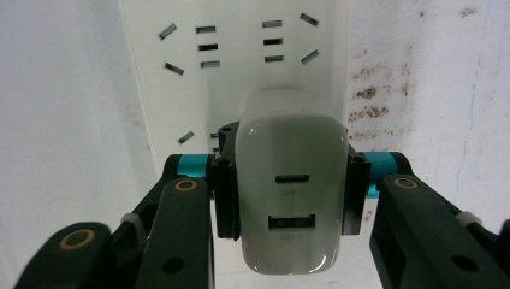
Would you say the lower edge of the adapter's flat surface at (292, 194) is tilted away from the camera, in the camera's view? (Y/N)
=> Y
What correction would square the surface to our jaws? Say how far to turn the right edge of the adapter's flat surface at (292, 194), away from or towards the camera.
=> 0 degrees.
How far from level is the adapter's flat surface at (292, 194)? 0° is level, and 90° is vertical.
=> 3 degrees.
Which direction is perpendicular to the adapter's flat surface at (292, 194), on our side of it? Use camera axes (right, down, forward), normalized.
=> [0.01, 0.30, -0.95]
